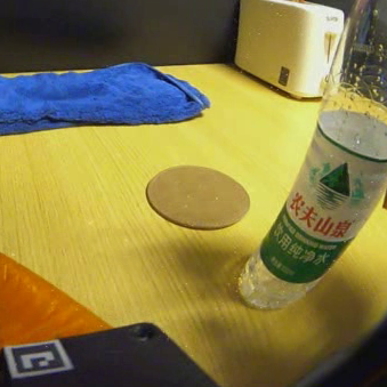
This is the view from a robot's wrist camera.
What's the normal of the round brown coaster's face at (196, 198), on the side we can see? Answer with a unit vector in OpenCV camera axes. x=0.20, y=-0.81, z=-0.55
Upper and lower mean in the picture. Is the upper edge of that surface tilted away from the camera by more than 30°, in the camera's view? yep
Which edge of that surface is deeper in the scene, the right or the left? the right edge
